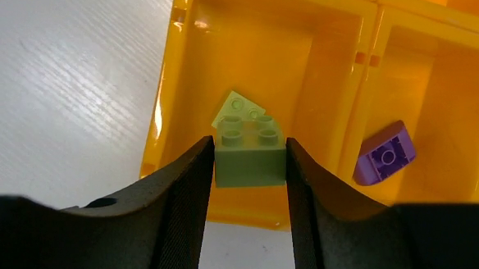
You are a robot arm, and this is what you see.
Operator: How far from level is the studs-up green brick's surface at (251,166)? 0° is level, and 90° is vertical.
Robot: 15 degrees
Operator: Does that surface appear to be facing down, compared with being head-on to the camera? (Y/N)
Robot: Y
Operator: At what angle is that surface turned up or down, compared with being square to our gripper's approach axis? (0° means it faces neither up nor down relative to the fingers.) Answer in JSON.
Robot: {"direction": "up", "degrees": 28}
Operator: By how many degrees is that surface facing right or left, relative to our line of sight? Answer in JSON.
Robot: {"direction": "right", "degrees": 4}
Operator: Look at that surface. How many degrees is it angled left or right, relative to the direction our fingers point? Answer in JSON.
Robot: {"direction": "right", "degrees": 6}
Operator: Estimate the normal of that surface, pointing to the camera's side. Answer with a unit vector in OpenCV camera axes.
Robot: (0.02, 0.47, -0.88)
